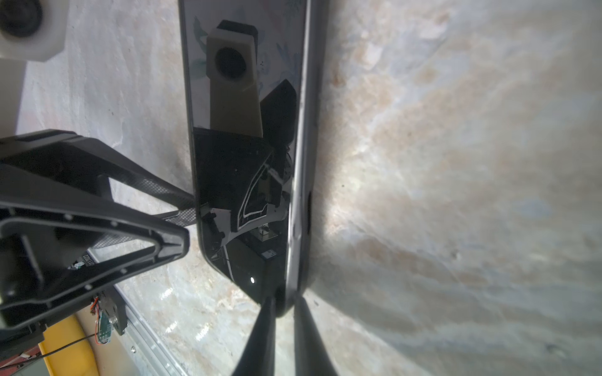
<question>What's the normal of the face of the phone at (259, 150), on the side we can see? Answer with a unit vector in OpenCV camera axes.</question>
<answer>[-0.43, 0.22, -0.88]</answer>
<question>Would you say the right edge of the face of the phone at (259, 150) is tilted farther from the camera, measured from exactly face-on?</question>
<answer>no</answer>
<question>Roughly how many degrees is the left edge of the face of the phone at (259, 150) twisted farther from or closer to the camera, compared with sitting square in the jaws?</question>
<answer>30° farther from the camera</answer>
